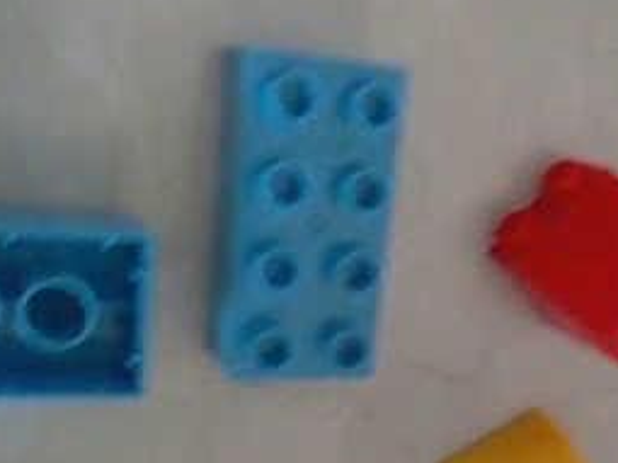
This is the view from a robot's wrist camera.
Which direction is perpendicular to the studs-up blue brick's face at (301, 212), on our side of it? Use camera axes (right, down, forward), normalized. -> [0.33, 0.19, -0.92]
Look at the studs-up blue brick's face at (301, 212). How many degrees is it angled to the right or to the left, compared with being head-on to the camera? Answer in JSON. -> {"direction": "right", "degrees": 19}
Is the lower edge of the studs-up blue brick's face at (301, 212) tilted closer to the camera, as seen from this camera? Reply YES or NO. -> NO
